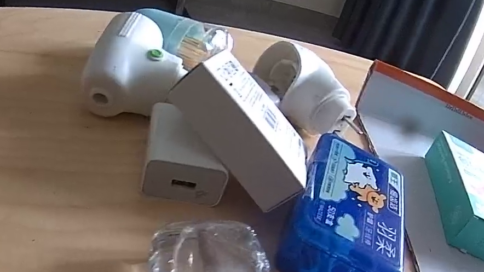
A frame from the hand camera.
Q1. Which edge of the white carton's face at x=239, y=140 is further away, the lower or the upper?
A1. The lower edge.

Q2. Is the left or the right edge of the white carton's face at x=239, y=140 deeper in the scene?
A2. The left edge.

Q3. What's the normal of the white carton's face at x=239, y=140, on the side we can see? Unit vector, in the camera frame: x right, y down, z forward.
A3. (-0.16, 0.32, -0.93)

